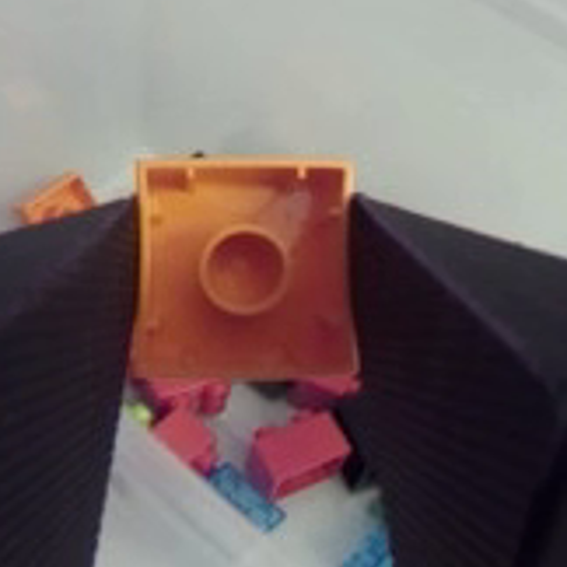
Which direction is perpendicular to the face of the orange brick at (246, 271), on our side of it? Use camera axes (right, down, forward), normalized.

[0.03, 0.17, -0.98]

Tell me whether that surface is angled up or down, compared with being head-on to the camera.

Down

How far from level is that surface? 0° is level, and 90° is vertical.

41 deg

